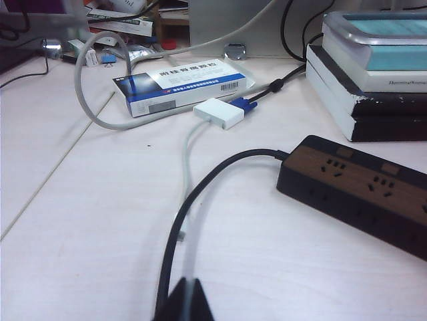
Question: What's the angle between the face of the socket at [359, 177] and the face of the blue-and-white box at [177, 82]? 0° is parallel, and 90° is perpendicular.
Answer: 1°.

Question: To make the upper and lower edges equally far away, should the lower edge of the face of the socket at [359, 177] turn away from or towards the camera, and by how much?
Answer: Turn it 51° away from the camera.

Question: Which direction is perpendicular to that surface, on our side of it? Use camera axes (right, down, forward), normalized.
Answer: [-0.02, -0.79, -0.62]

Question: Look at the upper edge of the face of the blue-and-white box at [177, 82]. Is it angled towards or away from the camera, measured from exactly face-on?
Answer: Away.

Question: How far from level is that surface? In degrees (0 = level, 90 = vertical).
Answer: 1°.

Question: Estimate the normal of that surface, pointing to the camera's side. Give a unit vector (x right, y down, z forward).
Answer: [0.00, -0.79, -0.62]

